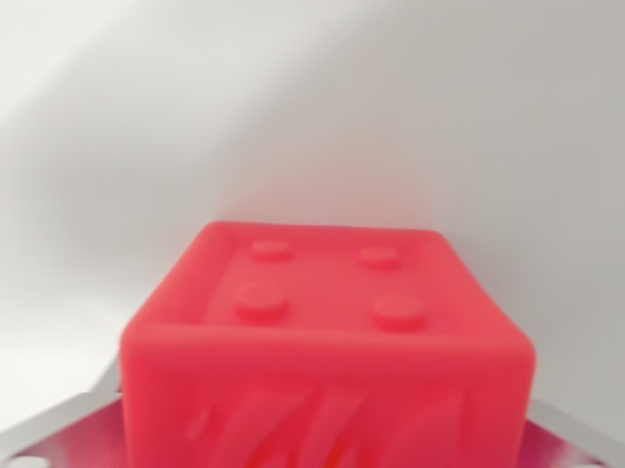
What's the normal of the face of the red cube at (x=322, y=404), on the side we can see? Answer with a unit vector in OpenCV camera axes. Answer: x=0.00, y=0.27, z=-0.96
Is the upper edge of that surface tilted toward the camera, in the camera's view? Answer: yes
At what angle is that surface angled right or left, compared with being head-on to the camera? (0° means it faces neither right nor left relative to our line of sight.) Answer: 1° right
